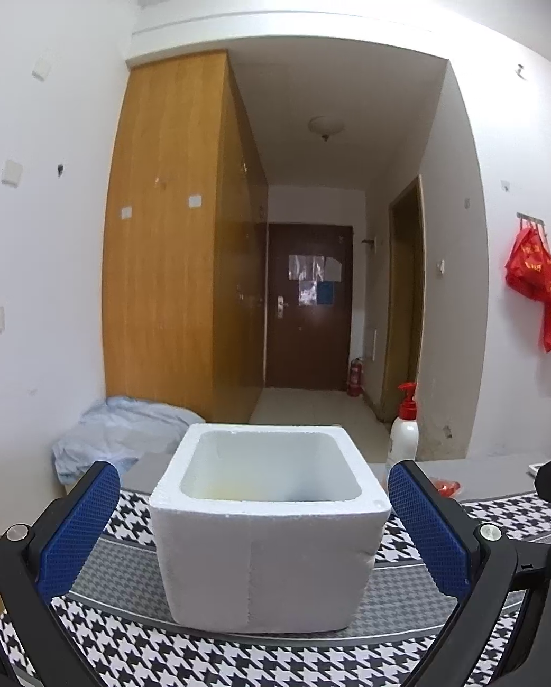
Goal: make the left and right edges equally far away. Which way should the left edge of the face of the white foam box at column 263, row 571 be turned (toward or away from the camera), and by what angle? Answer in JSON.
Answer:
{"turn": "toward", "degrees": 4}
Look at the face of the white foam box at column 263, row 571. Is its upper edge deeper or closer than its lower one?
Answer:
closer
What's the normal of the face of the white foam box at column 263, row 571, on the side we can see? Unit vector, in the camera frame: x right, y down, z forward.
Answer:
(-0.01, 0.11, -0.99)
